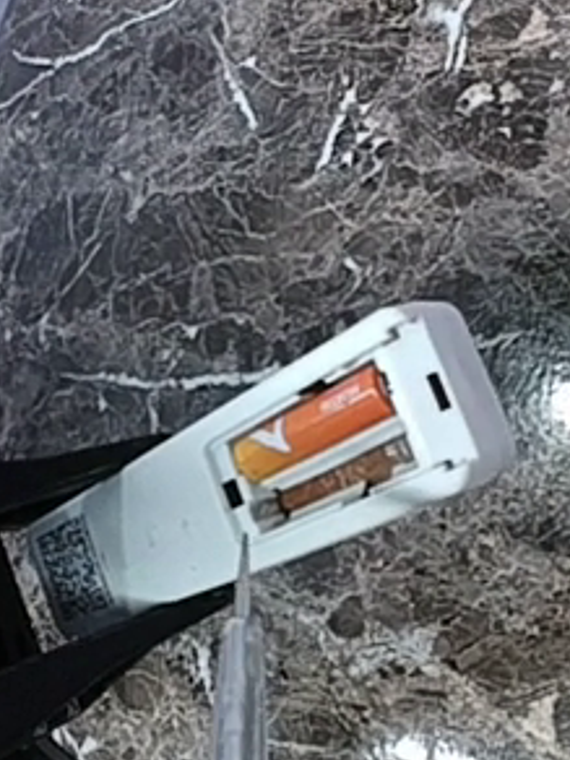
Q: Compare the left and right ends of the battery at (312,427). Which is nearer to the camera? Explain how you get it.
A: Ends: right (387,387); left (237,467)
Axis, left to right (right, down, forward): (0.64, -0.39, -0.67)
Result: Right.
